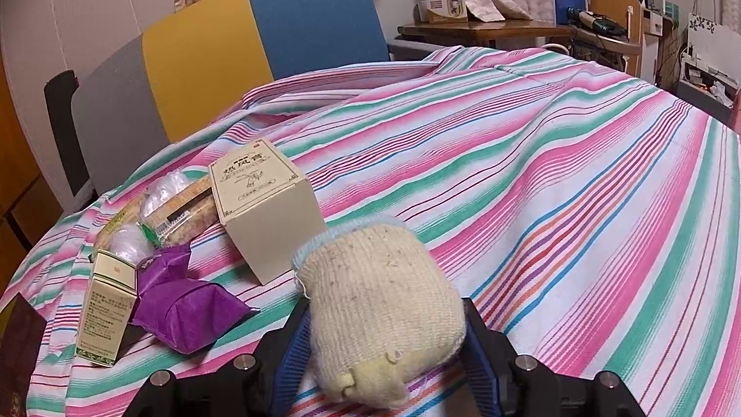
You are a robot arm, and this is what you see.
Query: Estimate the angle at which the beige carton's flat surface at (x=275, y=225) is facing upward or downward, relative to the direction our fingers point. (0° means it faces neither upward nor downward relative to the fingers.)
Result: 14° downward
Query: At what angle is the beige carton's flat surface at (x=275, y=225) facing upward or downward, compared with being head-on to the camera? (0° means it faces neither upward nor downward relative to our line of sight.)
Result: 25° downward
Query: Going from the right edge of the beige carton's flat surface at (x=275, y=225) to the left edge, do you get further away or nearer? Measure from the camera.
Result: nearer
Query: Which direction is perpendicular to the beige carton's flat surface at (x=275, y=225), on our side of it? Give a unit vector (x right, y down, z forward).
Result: x=0.55, y=0.36, z=-0.76
